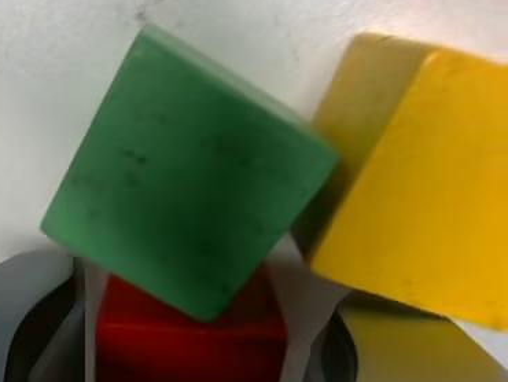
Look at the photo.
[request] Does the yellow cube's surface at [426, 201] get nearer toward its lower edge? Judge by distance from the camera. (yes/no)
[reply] No
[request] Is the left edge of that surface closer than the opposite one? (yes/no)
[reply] Yes
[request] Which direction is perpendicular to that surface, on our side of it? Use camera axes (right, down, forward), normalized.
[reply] [0.10, 0.15, -0.98]
